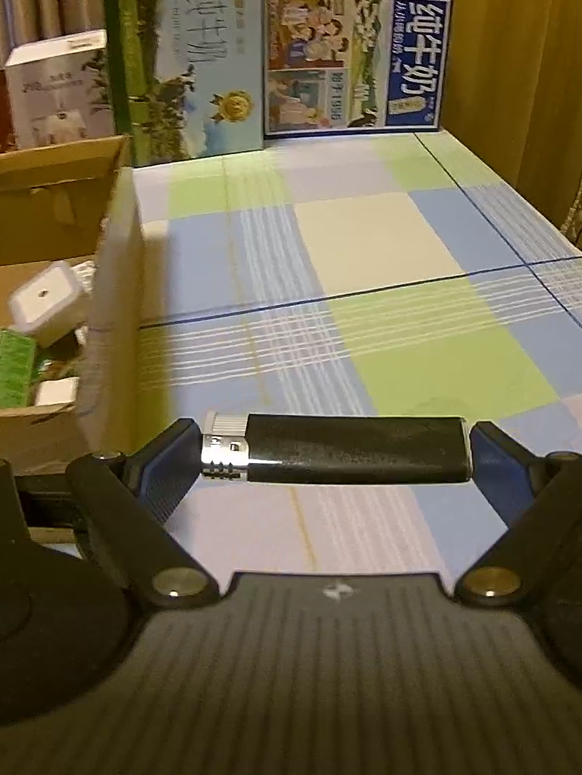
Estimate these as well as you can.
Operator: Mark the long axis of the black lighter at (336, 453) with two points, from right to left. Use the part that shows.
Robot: (471, 454) and (201, 446)
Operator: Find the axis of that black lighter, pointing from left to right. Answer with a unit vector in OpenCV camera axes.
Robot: [0.99, 0.04, -0.10]
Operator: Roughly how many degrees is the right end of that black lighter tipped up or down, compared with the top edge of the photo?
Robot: 2° down
